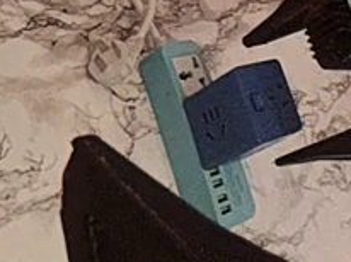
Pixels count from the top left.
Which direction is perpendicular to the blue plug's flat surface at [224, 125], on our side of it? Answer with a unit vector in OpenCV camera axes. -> (-0.70, 0.13, -0.71)
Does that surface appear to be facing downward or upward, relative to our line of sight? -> downward
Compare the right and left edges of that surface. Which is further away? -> the left edge
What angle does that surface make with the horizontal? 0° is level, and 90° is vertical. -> 87°
